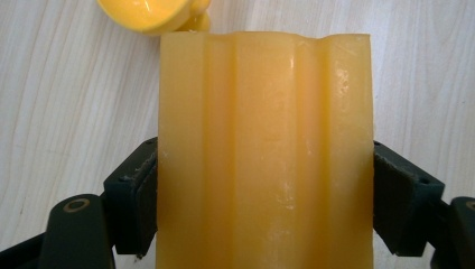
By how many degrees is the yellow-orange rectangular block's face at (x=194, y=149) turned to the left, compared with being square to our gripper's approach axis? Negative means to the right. 0
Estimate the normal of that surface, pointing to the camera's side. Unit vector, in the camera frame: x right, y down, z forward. (0.00, -0.02, -1.00)
